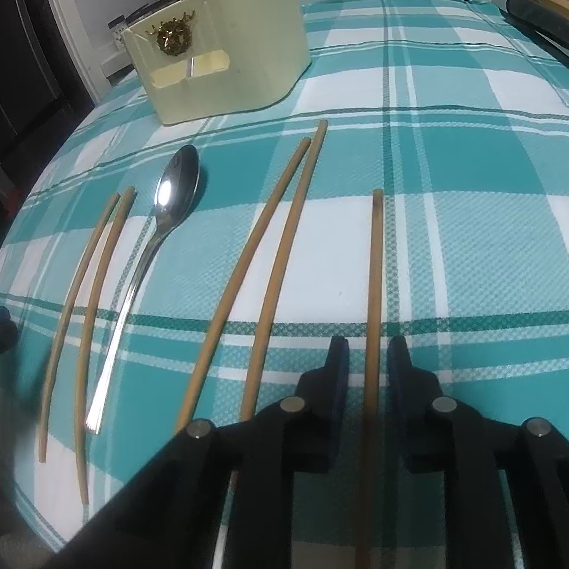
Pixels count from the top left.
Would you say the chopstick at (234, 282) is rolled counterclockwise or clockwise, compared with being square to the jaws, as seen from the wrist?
clockwise
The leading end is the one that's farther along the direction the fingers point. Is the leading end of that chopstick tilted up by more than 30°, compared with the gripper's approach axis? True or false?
true
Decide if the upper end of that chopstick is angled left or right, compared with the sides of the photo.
right
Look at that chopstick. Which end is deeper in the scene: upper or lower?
upper
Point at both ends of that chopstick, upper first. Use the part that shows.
(309, 138) and (180, 433)
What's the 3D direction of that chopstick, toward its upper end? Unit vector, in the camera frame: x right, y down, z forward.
(0.34, -0.87, 0.35)
